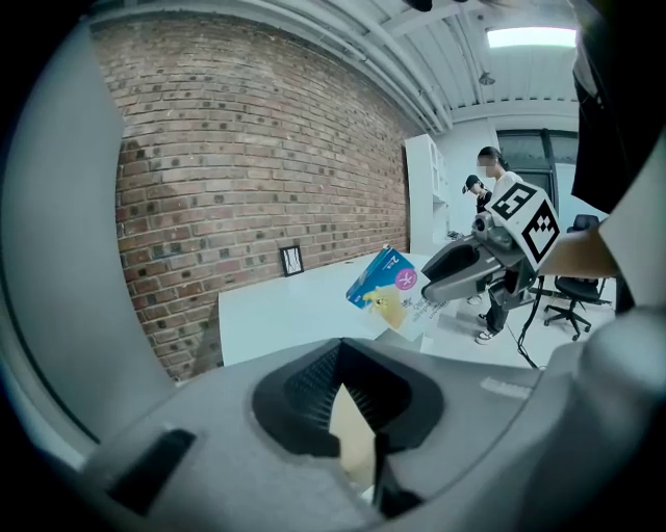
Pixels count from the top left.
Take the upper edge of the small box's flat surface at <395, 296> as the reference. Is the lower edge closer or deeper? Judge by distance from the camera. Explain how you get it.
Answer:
Normal (right, down, forward): x=-0.02, y=0.28, z=-0.96
Result: deeper
